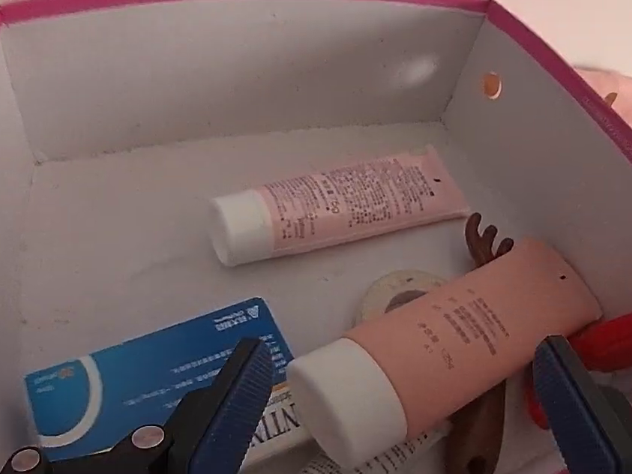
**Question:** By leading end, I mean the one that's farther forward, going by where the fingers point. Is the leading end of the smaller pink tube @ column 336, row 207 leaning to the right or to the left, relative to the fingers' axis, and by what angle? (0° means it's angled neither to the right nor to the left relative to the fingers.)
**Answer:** To the right by 49°

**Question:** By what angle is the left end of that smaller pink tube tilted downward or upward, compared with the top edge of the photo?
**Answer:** Downward by 14°

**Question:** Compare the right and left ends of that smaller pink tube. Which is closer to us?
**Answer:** The left end

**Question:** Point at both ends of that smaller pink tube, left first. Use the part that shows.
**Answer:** column 210, row 240 and column 462, row 176

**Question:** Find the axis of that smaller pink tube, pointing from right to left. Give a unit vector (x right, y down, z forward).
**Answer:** x=-0.85, y=0.25, z=-0.47

